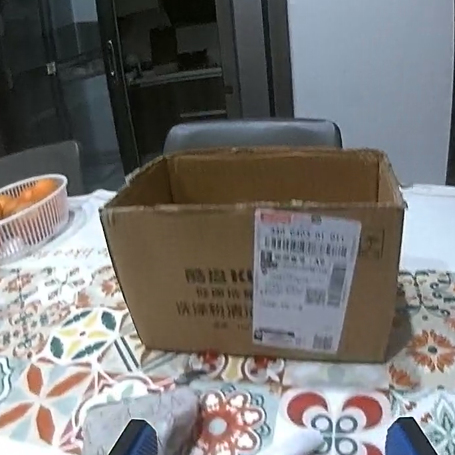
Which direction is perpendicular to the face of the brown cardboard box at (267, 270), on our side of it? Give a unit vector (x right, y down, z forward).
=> [-0.24, 0.46, -0.85]
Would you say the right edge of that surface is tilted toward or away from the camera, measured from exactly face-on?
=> toward
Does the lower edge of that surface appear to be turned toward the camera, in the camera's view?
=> nope
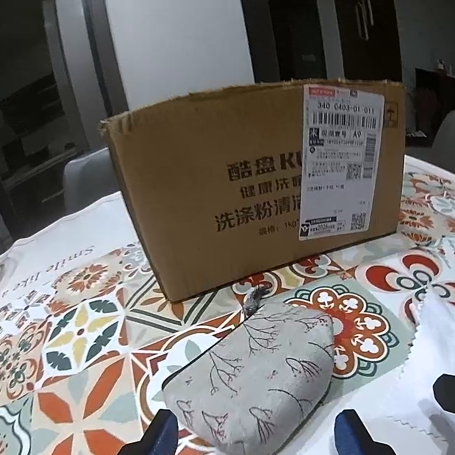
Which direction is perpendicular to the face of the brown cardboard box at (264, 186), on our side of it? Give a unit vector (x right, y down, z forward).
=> [0.30, 0.38, -0.88]
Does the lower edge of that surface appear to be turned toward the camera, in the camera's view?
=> nope
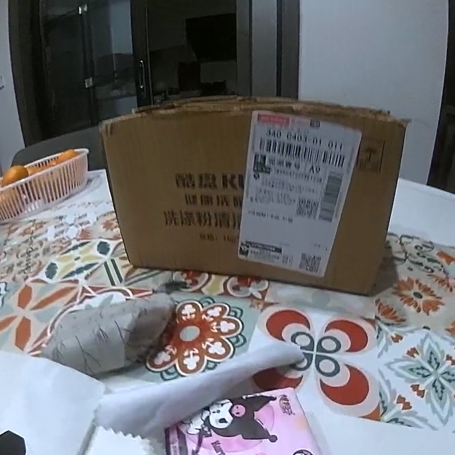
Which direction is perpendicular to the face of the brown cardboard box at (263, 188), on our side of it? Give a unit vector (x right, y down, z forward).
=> [-0.29, 0.43, -0.86]
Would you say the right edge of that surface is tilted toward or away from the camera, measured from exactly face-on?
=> toward
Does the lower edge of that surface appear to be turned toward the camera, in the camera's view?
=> nope
